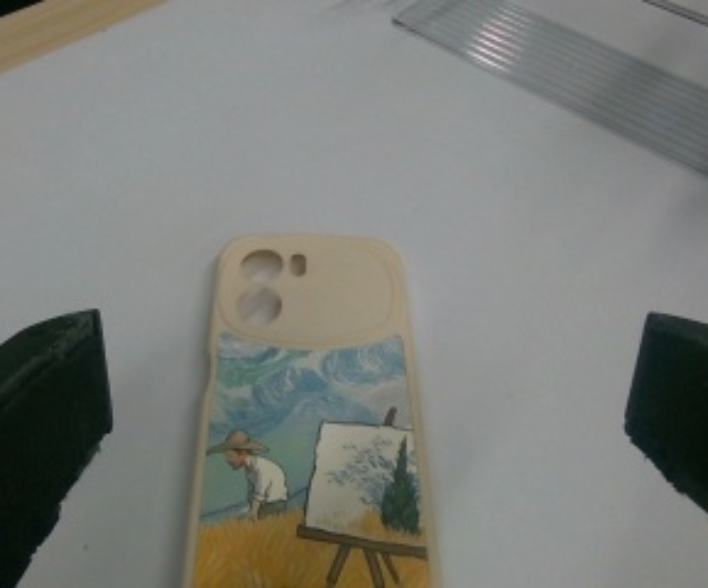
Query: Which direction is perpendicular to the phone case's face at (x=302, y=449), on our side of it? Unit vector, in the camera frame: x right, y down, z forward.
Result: x=0.12, y=-0.59, z=-0.80
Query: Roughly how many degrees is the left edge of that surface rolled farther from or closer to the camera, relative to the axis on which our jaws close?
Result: closer by 4 degrees
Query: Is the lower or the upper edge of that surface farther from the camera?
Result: upper
